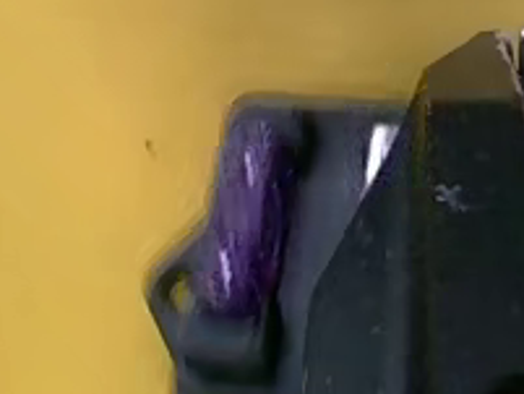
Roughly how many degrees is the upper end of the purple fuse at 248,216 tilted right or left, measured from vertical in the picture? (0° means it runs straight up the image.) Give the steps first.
Ends: upper 265,118; lower 230,317
Result: Right by 10°.

